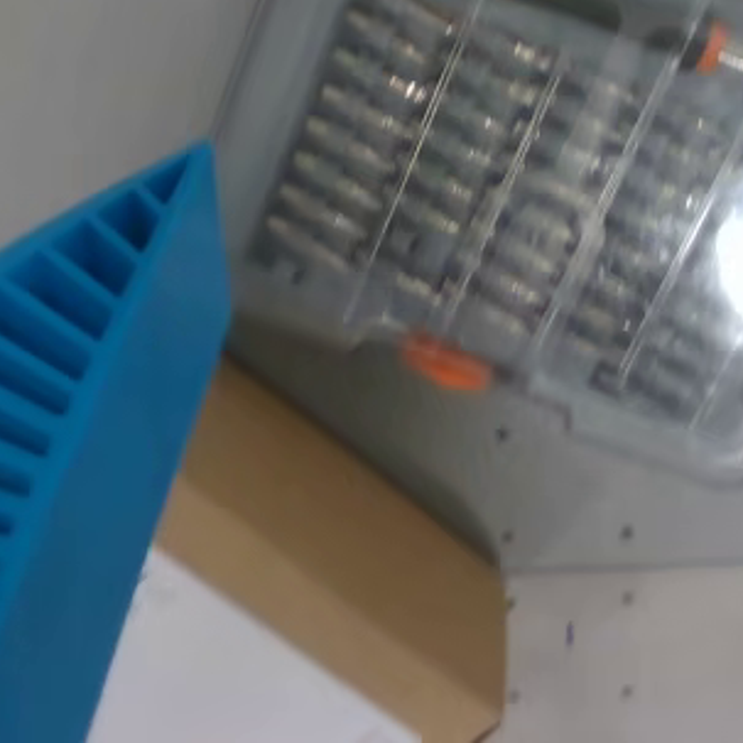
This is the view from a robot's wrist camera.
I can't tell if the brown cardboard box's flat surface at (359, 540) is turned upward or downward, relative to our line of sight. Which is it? Up.
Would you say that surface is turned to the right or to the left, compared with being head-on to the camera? Right.
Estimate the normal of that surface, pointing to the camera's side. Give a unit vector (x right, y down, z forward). (0.66, -0.61, -0.44)
